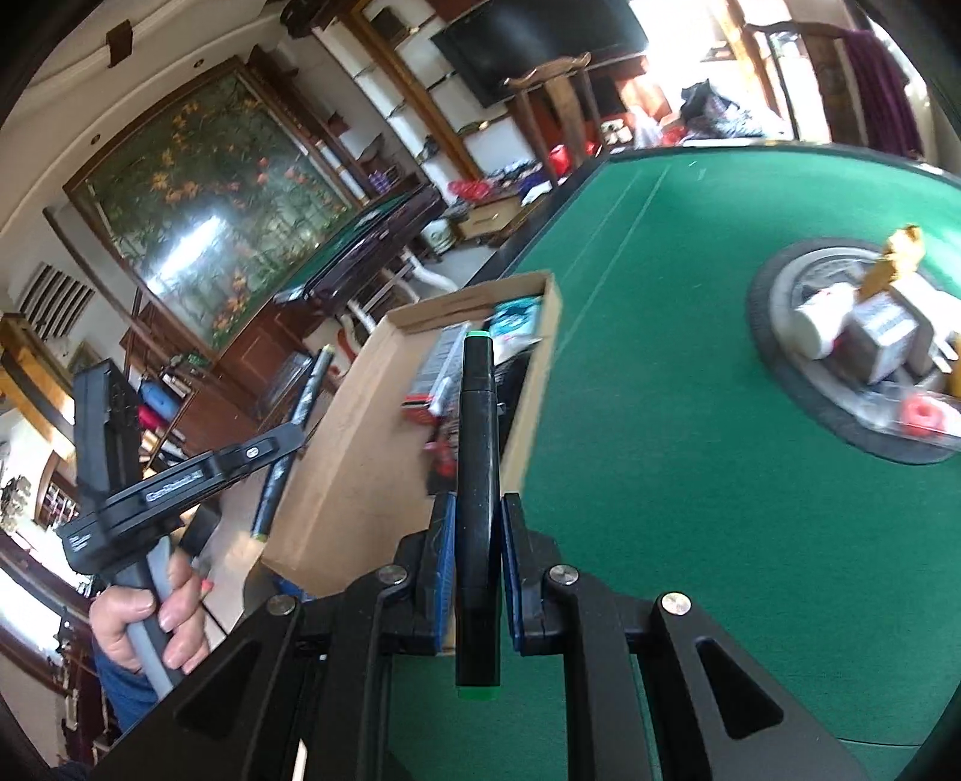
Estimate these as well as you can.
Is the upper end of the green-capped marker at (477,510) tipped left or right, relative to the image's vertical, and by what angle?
0 degrees.
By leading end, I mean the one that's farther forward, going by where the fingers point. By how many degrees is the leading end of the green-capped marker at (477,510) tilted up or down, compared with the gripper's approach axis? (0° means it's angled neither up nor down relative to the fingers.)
44 degrees up.
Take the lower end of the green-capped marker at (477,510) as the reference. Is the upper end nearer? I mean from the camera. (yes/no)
No.
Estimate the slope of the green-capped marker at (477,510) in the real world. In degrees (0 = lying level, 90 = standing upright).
11 degrees.
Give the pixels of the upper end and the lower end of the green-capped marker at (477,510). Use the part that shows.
(478,330) and (476,687)
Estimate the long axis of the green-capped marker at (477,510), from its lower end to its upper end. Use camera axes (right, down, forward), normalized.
x=0.00, y=-0.84, z=0.55
